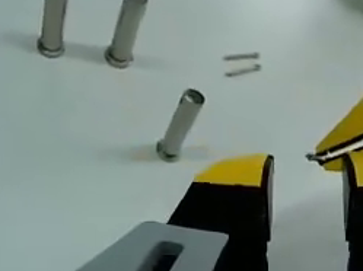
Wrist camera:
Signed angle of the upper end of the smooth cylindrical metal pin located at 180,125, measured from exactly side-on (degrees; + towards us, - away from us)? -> 50
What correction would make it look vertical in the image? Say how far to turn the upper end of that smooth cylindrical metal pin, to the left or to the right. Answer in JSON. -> {"turn": "left", "degrees": 26}
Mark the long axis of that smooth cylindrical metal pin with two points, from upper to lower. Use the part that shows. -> 197,91 and 164,159
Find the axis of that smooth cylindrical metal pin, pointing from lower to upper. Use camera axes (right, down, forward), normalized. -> (0.30, -0.57, -0.77)
